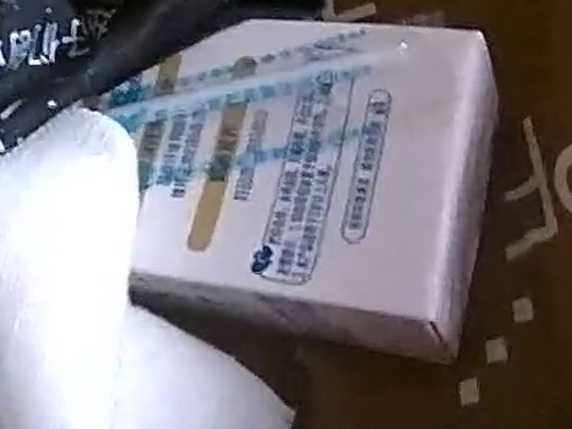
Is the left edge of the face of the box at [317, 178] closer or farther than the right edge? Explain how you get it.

Normal (right, down, forward): x=-0.30, y=-0.32, z=-0.90
Result: Farther.

